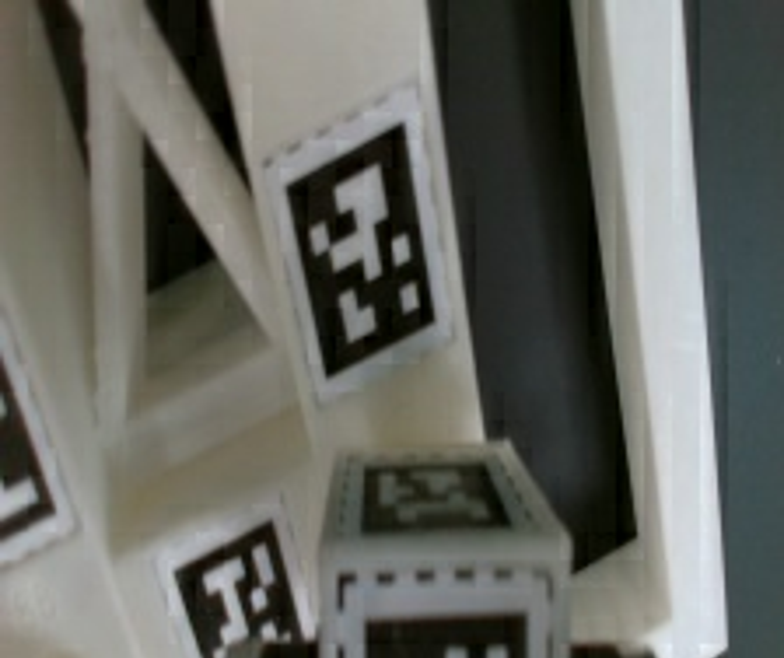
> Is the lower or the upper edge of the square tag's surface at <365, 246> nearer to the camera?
upper
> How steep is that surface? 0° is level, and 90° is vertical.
1 degree
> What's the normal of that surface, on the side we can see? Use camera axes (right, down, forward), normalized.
[0.05, 0.37, -0.93]
